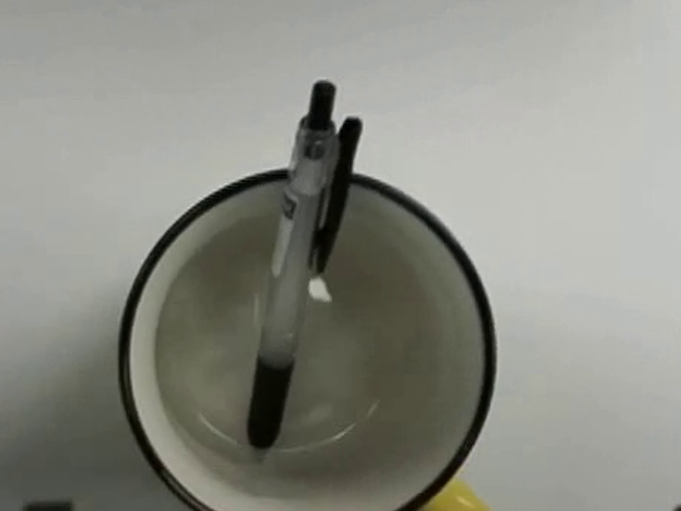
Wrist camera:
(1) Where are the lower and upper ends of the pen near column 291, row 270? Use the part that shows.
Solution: column 259, row 450 and column 324, row 81
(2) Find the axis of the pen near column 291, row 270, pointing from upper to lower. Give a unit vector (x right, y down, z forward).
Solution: (-0.15, 0.72, 0.67)
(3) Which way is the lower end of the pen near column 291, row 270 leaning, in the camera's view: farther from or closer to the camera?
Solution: Farther
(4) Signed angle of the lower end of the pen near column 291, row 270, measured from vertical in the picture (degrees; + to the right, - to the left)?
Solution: -10
